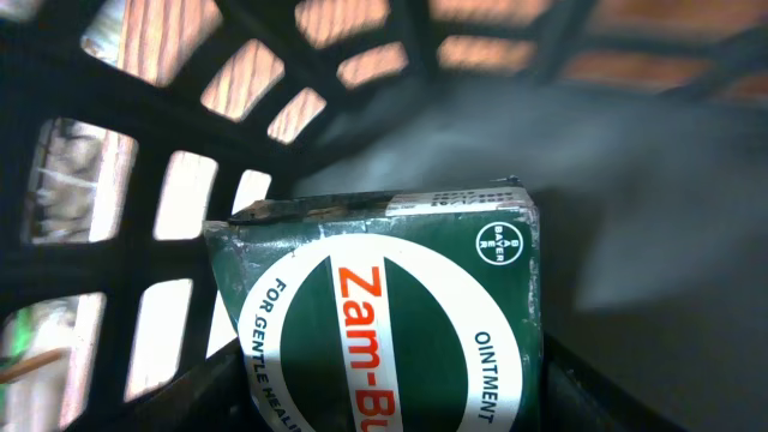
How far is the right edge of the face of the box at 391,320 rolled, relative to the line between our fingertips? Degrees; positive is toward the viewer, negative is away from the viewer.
8
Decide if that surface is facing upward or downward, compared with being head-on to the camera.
downward
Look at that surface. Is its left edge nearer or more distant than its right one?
more distant
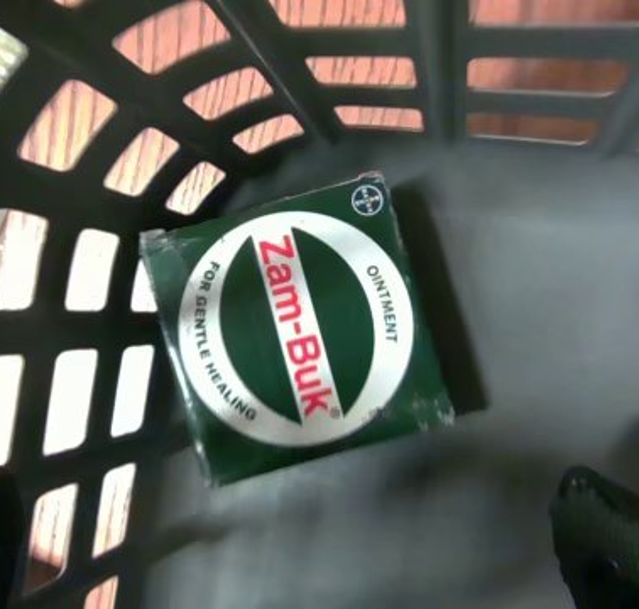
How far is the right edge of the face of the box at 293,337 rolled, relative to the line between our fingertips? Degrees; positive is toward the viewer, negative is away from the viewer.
1
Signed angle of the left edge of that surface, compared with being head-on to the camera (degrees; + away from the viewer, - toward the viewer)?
0
